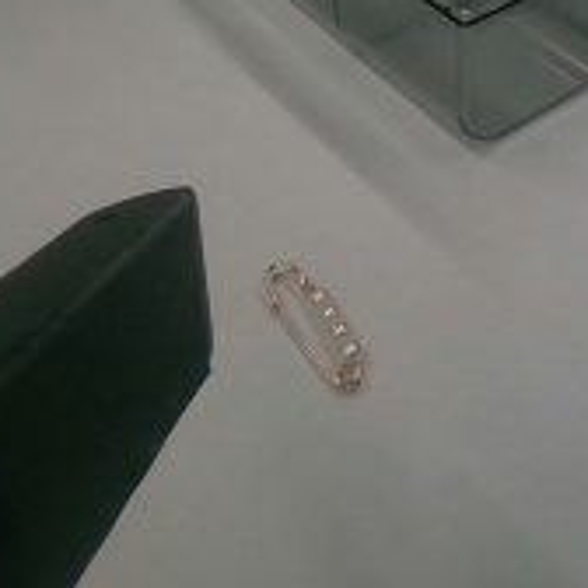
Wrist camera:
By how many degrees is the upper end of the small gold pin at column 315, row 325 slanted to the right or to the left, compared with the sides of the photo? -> 36 degrees left.
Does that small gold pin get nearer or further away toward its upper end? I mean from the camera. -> Further away.
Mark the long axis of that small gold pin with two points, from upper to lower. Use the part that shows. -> column 271, row 264 and column 360, row 386
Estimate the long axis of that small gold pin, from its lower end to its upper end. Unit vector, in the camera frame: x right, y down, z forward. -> [-0.48, -0.65, 0.59]
